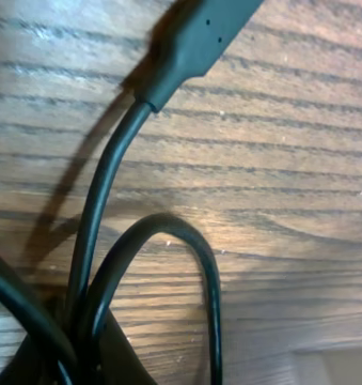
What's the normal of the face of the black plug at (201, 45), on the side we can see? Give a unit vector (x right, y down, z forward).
[0.64, 0.38, -0.67]
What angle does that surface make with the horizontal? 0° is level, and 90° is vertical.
6°
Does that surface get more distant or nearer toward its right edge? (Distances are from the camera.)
More distant
